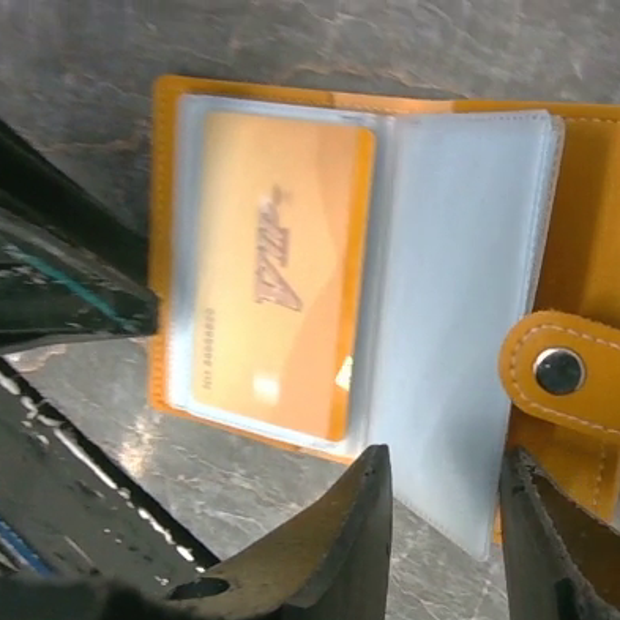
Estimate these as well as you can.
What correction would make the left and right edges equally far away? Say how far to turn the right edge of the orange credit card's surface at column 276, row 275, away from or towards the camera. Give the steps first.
Normal (right, down, forward): [-0.57, 0.10, -0.81]
Result: Turn it away from the camera by 38 degrees.
